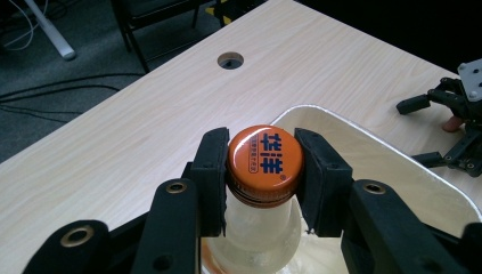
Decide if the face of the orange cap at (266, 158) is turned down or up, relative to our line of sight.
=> up
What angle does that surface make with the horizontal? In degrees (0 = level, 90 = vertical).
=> 4 deg
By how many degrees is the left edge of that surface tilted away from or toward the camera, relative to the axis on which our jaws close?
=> 1 deg toward
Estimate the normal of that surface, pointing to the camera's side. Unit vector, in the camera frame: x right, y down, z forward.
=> (0.02, -0.59, -0.81)
